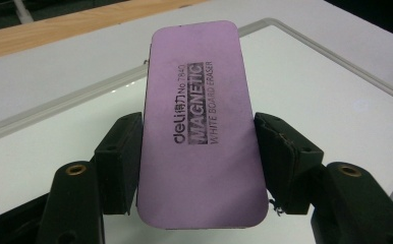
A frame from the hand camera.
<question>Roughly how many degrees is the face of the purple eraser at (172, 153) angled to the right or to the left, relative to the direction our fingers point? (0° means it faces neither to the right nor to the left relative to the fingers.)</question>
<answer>To the left by 14 degrees</answer>
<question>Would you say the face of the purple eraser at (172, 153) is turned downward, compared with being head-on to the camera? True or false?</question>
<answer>False</answer>
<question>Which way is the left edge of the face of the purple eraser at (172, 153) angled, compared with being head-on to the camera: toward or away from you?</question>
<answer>Away from me</answer>
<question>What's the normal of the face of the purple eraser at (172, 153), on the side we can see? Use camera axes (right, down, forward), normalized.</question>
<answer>(-0.12, -0.33, -0.94)</answer>
